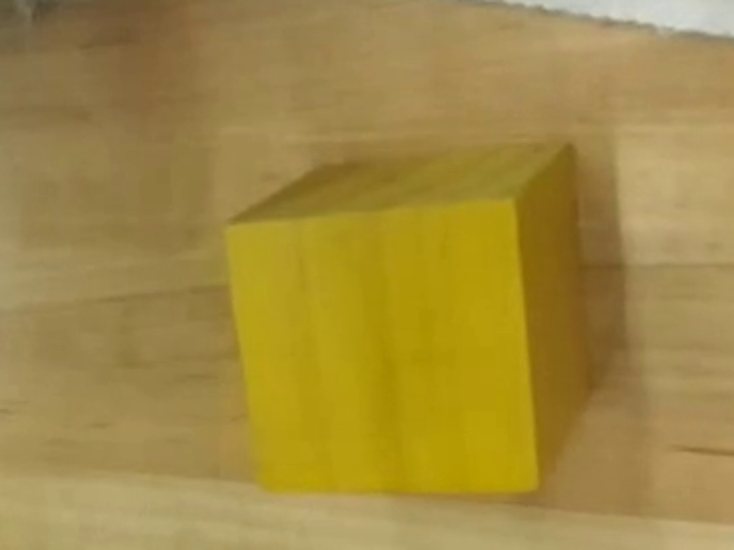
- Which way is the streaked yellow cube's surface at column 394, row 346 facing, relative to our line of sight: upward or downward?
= Down.
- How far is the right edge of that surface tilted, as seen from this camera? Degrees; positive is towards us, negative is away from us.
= 16
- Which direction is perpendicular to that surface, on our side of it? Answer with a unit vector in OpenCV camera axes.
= (-0.28, 0.26, -0.92)
